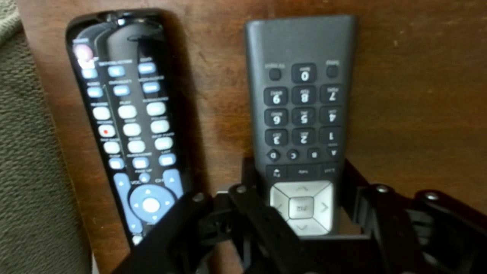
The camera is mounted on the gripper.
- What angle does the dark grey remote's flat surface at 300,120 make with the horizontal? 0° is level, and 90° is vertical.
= 4 deg
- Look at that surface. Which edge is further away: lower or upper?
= the lower edge
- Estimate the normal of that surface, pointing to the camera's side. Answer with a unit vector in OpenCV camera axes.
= x=0.00, y=0.31, z=-0.95
